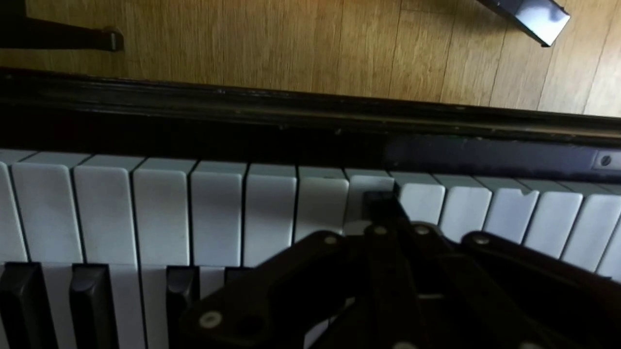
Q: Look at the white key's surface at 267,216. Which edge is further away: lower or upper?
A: the lower edge
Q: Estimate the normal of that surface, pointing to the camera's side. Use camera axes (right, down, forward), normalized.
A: x=0.08, y=0.35, z=-0.93
